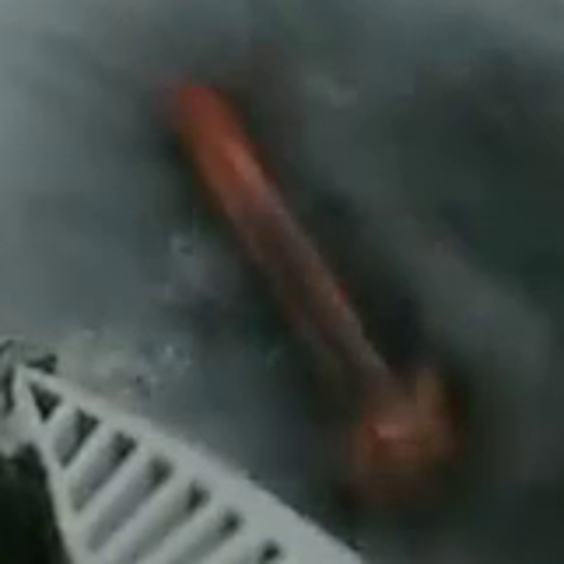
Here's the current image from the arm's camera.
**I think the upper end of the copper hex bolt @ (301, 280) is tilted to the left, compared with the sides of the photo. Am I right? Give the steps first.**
Ends: upper (179, 88); lower (428, 481)
Result: Yep

